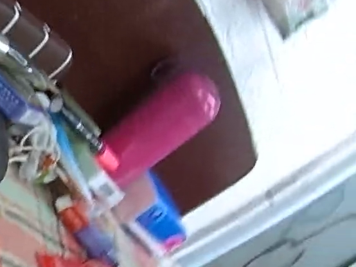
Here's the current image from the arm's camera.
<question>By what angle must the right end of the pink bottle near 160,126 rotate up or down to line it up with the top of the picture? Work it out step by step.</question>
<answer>Ends: right 213,82; left 106,170
Result: turn it 40 degrees down</answer>
